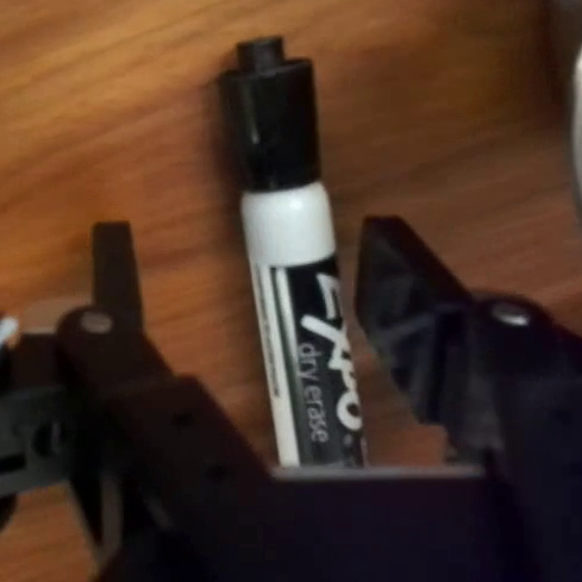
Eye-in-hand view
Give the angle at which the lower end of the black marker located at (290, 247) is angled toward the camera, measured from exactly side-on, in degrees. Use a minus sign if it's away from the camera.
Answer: -13
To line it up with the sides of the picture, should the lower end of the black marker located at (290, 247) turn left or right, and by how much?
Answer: turn it 7° left
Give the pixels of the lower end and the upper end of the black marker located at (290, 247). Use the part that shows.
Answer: (317, 468) and (263, 38)
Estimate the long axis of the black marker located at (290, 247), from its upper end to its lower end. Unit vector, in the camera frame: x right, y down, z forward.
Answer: x=0.11, y=0.96, z=0.26
